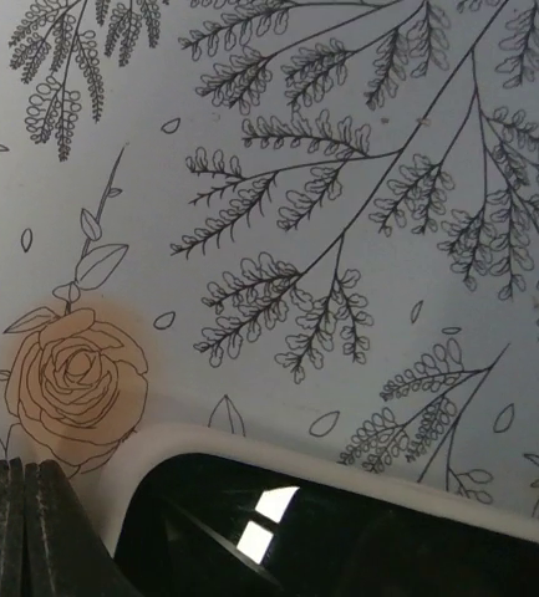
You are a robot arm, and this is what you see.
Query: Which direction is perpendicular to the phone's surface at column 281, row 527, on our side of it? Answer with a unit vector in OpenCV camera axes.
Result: (0.47, -0.02, -0.88)
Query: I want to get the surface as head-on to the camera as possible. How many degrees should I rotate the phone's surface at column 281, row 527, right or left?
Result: Turn it left by 29°
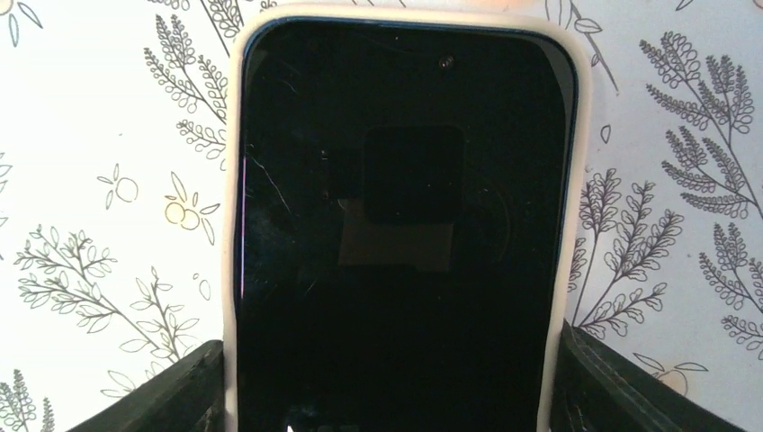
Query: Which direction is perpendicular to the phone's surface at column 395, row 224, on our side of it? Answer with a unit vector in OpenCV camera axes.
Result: (0.01, 0.10, -1.00)
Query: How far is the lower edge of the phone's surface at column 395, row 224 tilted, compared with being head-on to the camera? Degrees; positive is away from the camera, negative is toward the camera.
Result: 7
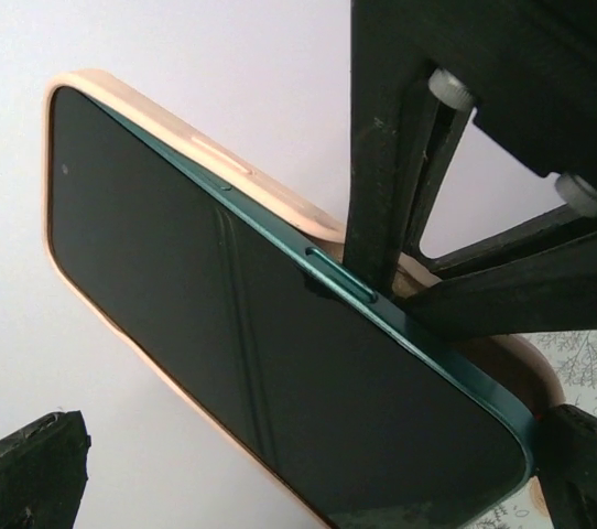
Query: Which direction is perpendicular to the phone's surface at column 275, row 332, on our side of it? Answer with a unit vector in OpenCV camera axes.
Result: (-0.56, 0.42, -0.71)
